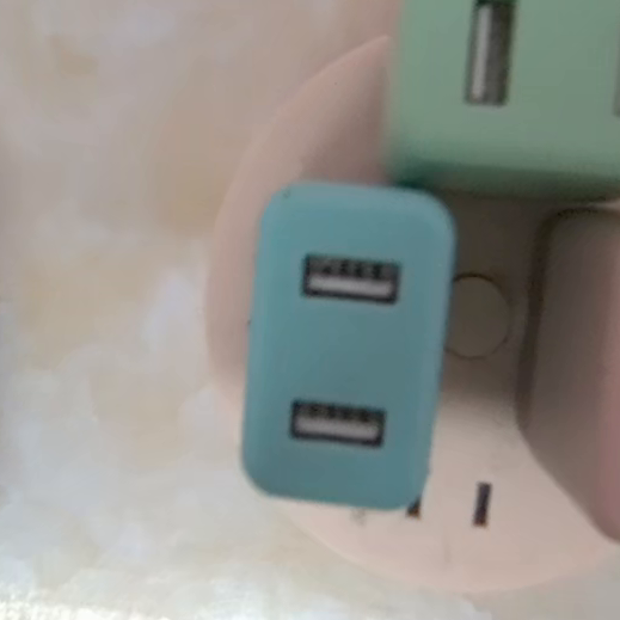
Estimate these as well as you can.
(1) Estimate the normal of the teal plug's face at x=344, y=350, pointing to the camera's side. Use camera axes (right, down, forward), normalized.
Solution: [-0.12, 0.15, -0.98]
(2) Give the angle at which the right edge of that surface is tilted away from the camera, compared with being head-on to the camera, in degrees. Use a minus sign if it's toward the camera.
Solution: -4
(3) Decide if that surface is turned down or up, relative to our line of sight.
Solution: Down.
